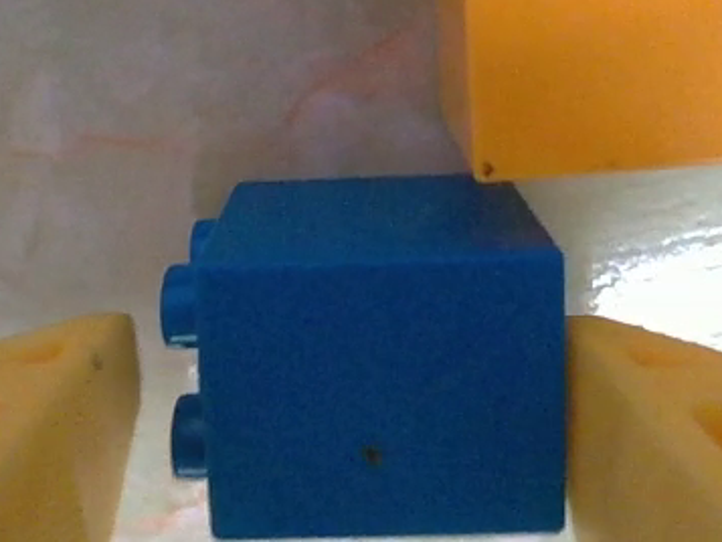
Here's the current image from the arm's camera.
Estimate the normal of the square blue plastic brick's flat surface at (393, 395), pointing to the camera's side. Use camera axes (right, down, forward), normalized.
(0.05, 0.33, -0.94)
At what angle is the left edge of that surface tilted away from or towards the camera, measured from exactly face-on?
Towards by 5 deg.
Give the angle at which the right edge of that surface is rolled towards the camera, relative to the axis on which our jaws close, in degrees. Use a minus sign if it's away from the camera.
-2
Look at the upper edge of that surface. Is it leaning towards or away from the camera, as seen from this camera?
Towards.
